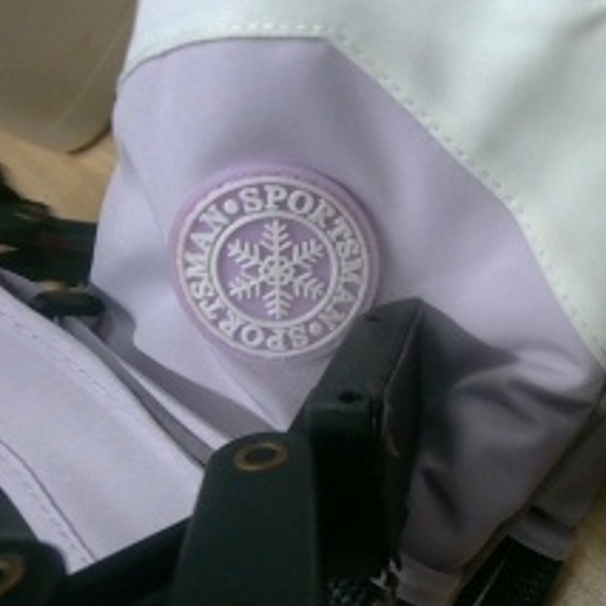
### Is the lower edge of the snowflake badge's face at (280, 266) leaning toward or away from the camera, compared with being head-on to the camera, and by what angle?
10° away from the camera.

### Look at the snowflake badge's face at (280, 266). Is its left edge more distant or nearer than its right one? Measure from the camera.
More distant.

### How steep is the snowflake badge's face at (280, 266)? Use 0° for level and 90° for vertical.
46°.

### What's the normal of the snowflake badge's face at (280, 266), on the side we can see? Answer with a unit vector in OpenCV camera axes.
(-0.18, 0.22, -0.96)

